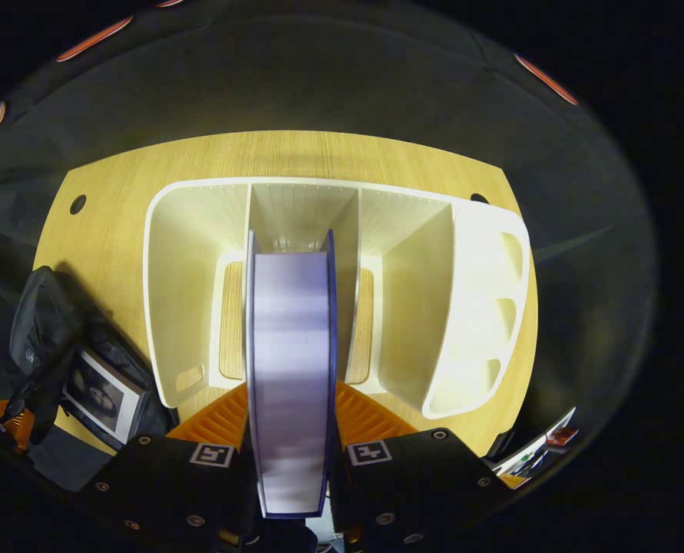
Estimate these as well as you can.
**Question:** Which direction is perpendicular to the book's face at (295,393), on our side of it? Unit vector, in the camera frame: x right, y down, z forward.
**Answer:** [0.21, -0.28, -0.94]

